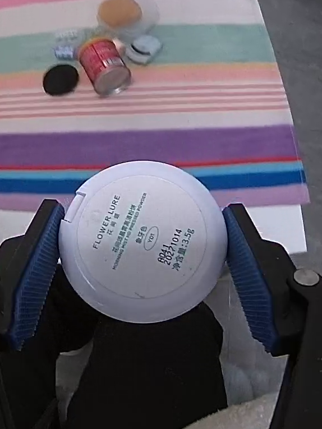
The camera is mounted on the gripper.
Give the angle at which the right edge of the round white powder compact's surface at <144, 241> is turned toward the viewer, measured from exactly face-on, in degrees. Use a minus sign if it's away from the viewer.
-2
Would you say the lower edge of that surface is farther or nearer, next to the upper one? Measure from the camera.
nearer
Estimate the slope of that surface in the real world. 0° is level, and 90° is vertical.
4°
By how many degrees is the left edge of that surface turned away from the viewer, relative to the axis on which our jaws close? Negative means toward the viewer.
-1
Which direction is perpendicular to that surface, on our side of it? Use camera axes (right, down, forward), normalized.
x=0.07, y=-0.24, z=-0.97
